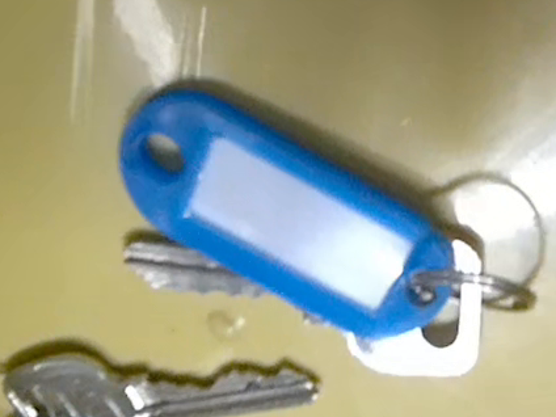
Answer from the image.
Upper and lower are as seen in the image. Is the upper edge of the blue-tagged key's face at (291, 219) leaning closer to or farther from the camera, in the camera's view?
Closer
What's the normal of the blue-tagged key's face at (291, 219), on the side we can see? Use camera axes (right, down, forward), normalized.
x=-0.34, y=0.54, z=-0.77
